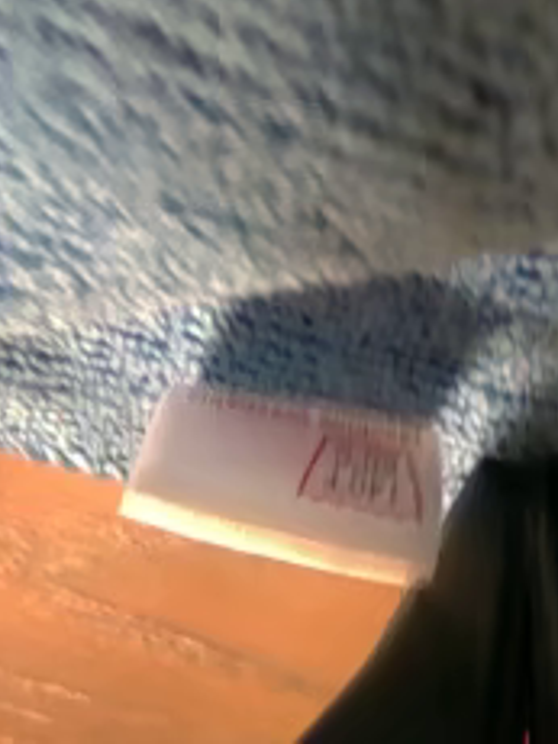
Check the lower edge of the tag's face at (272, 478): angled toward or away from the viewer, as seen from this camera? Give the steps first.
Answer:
Normal (right, down, forward): [-0.01, -0.51, -0.86]
Result: Toward
